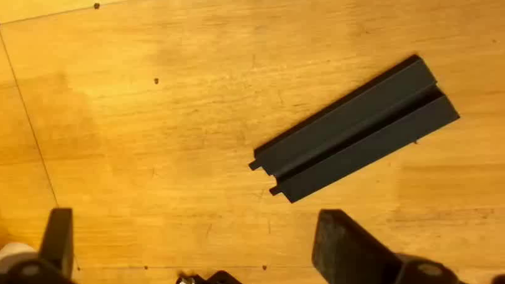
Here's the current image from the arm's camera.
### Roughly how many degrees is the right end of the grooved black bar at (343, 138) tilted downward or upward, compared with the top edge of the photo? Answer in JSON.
{"direction": "up", "degrees": 30}

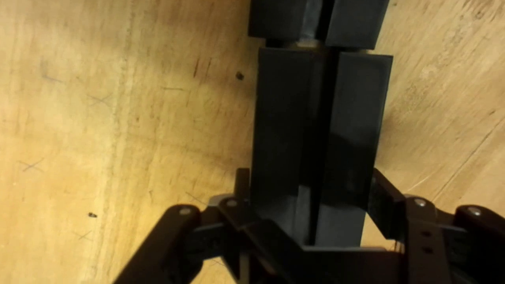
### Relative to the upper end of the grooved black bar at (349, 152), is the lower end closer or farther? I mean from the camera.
farther

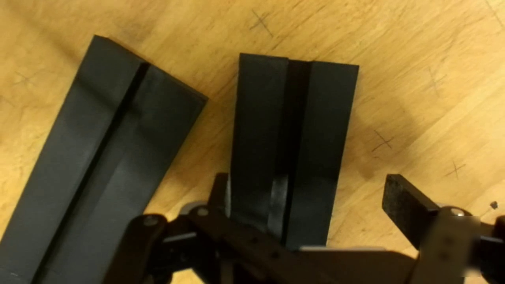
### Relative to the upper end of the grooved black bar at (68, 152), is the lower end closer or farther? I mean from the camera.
farther

